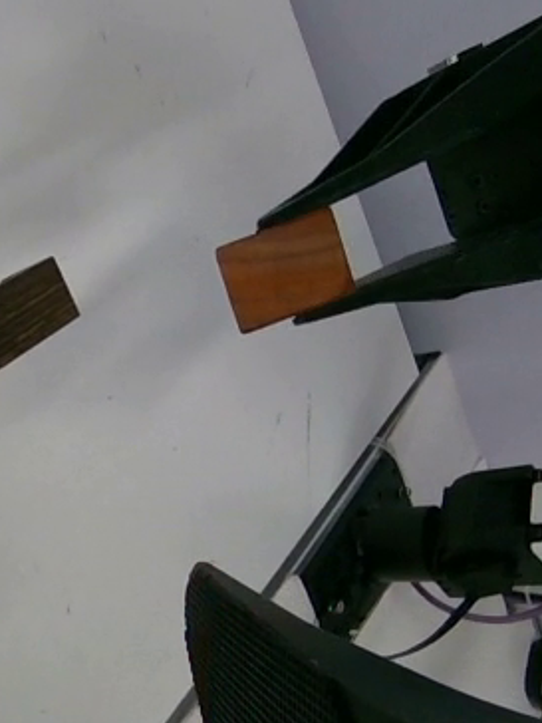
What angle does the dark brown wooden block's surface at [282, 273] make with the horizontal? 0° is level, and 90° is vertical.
37 degrees

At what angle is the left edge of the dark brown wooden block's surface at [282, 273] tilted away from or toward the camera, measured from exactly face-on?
toward the camera by 25 degrees

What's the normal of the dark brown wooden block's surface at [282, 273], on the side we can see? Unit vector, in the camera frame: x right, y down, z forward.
x=0.41, y=0.00, z=-0.91

